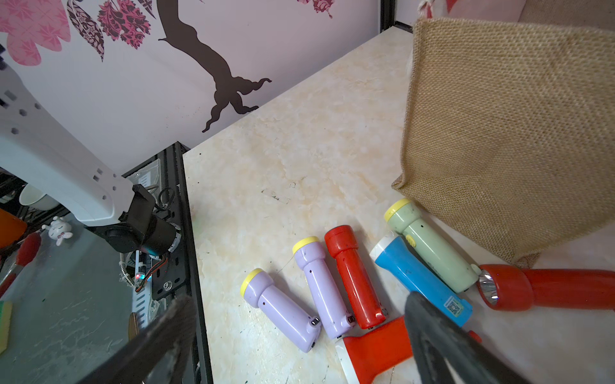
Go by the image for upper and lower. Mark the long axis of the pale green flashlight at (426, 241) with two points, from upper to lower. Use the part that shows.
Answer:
(392, 204) and (468, 287)
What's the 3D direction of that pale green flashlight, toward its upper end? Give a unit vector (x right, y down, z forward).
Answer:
x=-0.52, y=-0.71, z=0.47
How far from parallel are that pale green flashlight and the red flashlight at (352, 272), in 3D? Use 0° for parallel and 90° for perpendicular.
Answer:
14 degrees
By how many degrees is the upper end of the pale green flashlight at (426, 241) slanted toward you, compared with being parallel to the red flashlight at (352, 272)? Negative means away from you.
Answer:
7
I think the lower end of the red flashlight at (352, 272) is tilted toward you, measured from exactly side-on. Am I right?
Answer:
Yep
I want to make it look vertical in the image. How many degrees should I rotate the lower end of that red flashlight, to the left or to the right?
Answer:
Turn it left by 21 degrees
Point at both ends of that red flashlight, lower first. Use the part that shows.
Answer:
(373, 326) and (335, 227)
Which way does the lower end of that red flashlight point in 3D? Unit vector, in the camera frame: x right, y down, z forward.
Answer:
x=0.29, y=0.81, z=-0.51
